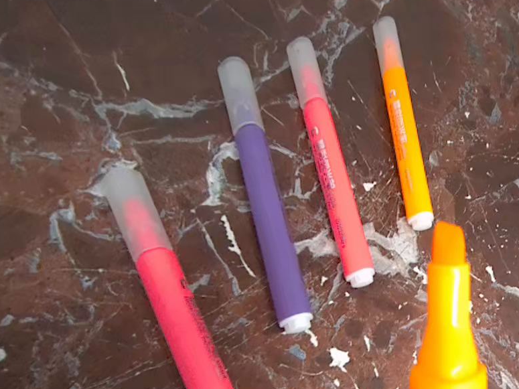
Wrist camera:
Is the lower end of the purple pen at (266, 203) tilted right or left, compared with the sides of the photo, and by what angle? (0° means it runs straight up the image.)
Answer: Right by 14 deg.
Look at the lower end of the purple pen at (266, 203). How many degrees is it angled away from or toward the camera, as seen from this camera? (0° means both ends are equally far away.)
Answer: Toward by 24 deg.
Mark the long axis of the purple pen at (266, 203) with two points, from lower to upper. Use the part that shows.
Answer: (298, 332) and (230, 57)
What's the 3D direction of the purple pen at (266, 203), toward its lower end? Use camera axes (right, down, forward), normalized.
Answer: x=0.20, y=0.89, z=-0.40
